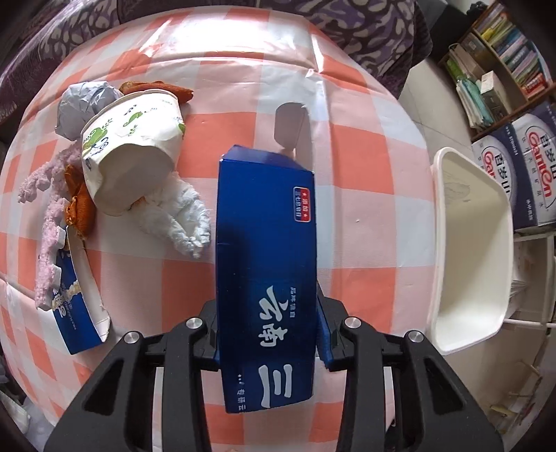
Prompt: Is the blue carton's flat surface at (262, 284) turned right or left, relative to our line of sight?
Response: right

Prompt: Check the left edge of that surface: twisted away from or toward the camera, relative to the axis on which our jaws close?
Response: toward

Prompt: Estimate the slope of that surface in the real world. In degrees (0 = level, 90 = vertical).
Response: 14 deg

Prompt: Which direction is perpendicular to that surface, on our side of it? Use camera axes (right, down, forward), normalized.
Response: [0.35, -0.12, -0.93]

